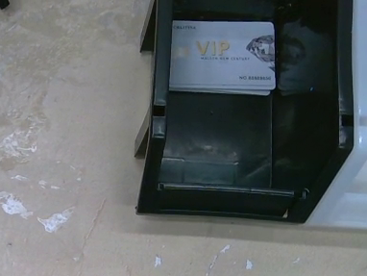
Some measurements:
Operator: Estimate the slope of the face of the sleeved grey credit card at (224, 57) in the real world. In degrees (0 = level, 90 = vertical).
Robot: 2°
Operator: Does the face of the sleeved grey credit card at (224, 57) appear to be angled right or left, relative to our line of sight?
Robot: Right
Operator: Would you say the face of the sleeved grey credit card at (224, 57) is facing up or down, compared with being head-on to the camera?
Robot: Up
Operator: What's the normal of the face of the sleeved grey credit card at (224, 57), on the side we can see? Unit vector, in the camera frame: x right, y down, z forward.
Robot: (0.25, -0.29, -0.92)
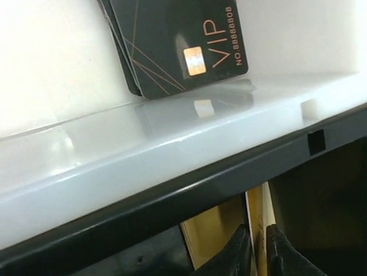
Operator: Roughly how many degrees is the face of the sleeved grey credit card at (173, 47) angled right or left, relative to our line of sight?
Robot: Right by 16°
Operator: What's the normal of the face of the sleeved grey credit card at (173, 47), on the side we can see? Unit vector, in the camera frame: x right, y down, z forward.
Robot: (0.29, 0.12, -0.95)
